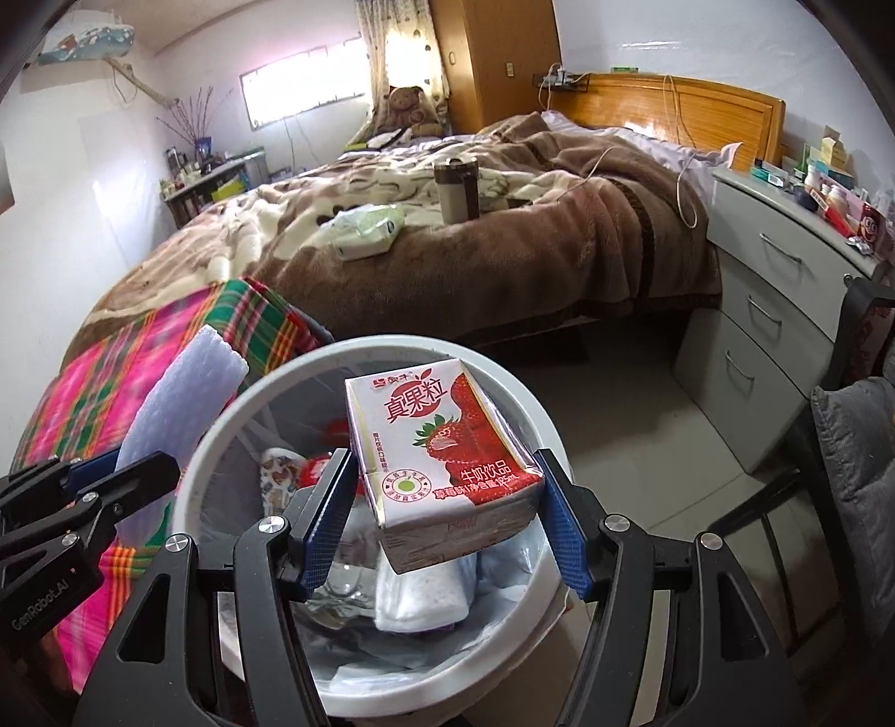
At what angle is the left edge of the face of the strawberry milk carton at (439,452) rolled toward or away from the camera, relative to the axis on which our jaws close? 0°.
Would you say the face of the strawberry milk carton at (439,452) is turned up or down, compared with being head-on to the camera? Up.
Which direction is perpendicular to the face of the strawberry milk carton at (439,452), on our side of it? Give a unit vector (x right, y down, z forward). [0.01, -0.78, -0.63]
